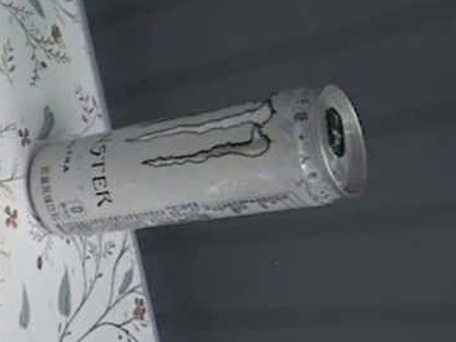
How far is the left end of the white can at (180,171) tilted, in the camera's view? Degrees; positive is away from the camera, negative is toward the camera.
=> 23
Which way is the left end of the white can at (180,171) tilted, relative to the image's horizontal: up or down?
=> down
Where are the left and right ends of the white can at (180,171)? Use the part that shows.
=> (28,199) and (363,137)
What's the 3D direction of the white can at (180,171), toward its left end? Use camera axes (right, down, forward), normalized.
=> (-0.92, 0.19, 0.35)
